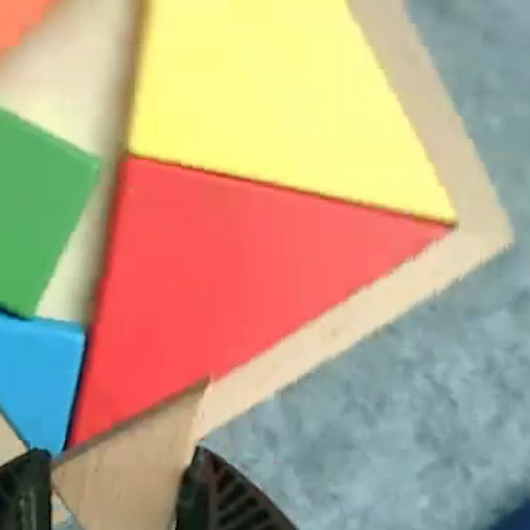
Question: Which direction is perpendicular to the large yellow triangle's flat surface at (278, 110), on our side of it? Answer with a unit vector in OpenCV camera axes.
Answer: (0.29, 0.14, -0.95)

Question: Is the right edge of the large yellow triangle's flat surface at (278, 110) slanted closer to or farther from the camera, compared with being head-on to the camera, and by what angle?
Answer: farther by 18°

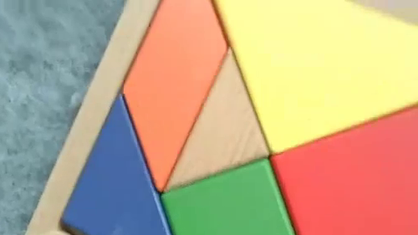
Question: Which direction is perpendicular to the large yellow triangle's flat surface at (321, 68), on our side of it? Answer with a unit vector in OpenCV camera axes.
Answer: (-0.05, -0.25, -0.97)

